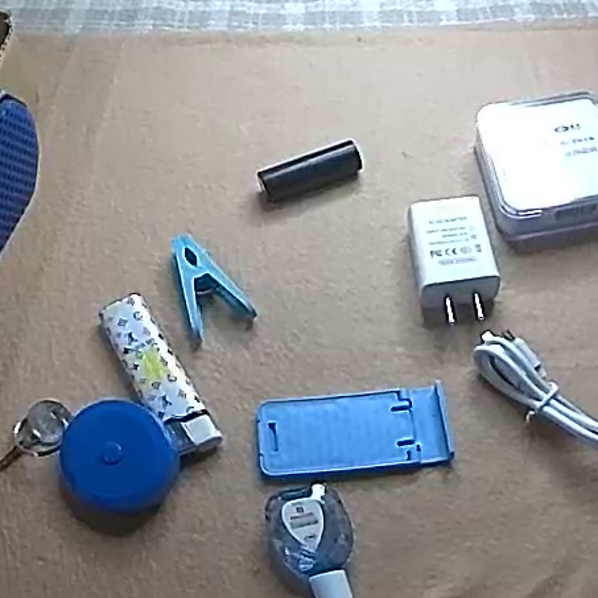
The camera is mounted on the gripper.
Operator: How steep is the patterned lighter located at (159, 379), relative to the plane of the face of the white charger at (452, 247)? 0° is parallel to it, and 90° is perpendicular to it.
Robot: 3°
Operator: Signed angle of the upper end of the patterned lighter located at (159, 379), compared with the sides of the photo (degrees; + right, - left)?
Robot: -32
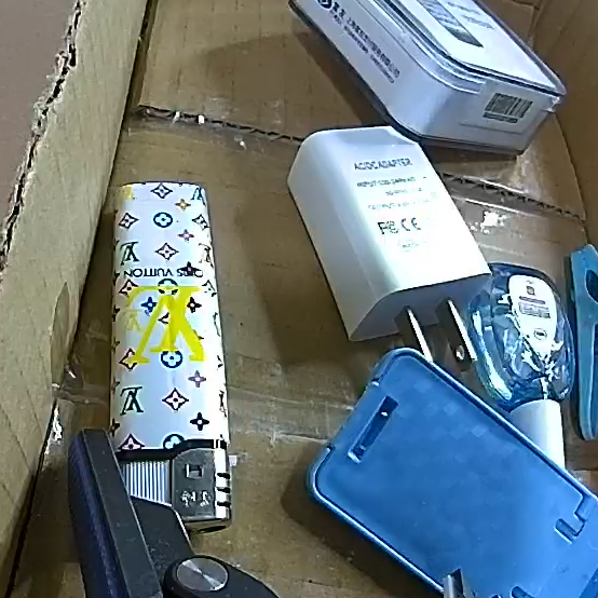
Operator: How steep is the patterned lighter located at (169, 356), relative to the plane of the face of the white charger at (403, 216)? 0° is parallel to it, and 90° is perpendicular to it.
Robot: 1°
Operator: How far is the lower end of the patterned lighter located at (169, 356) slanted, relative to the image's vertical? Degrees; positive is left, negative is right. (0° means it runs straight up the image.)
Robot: -3
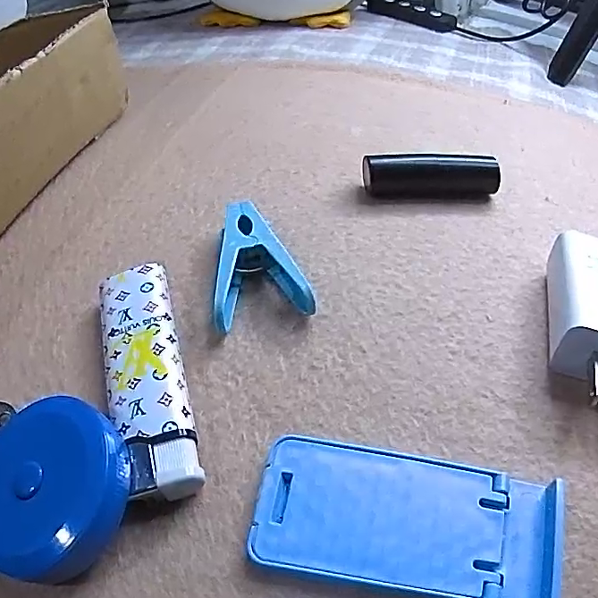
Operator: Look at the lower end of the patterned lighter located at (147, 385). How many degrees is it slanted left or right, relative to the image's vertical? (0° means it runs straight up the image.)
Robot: 13° right
